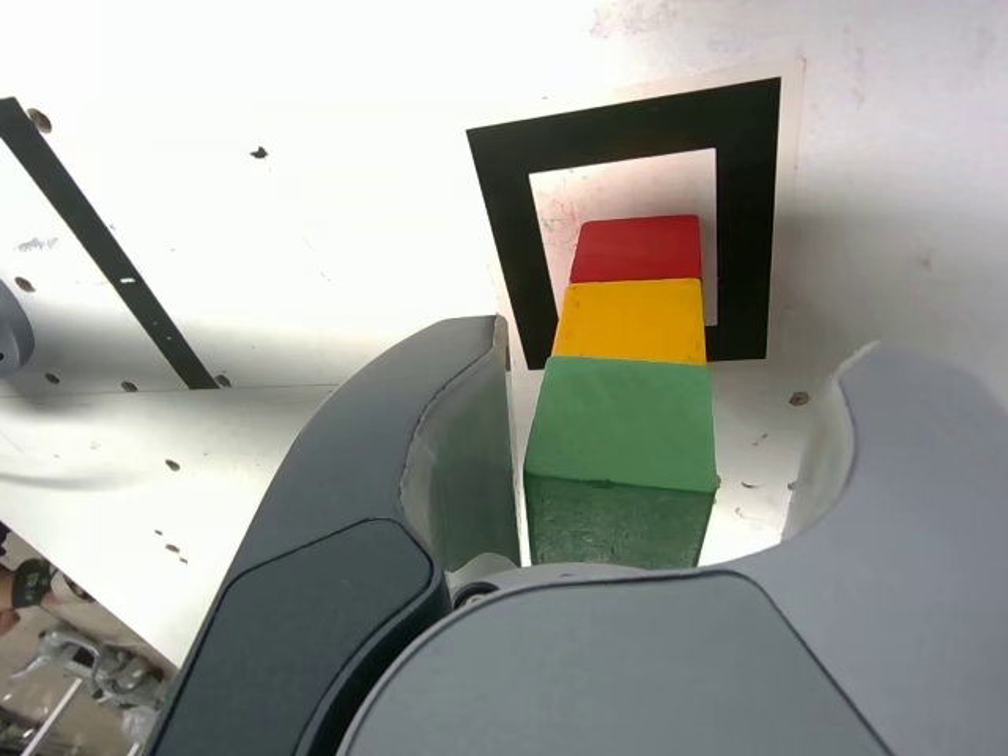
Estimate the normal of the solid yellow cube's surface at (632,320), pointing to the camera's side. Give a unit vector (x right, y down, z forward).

[-0.16, -0.75, -0.64]

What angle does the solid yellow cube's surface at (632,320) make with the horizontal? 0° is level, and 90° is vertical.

90°

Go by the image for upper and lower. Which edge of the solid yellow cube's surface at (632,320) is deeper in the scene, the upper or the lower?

upper

